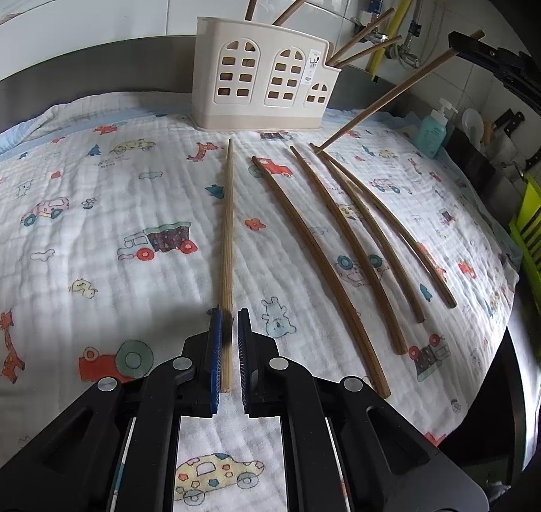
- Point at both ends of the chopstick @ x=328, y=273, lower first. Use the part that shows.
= x=386, y=397 and x=253, y=156
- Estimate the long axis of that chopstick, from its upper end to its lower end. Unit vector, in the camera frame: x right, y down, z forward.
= [0.40, 0.80, -0.45]
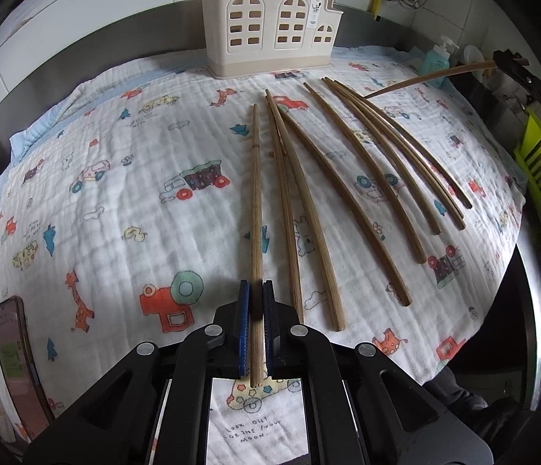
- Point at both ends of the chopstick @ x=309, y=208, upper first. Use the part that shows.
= x=266, y=89 and x=340, y=330
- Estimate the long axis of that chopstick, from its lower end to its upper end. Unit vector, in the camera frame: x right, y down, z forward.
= [-0.19, -0.91, 0.38]
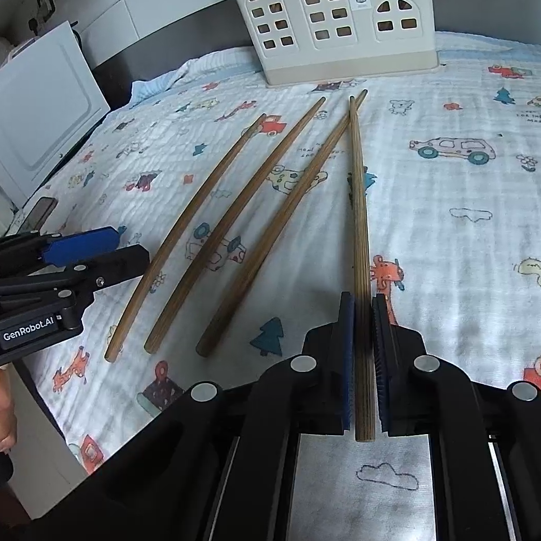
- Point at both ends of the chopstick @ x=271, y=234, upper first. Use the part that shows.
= x=349, y=116 and x=202, y=356
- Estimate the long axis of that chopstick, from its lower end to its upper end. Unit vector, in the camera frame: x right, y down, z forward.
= [0.47, -0.82, 0.33]
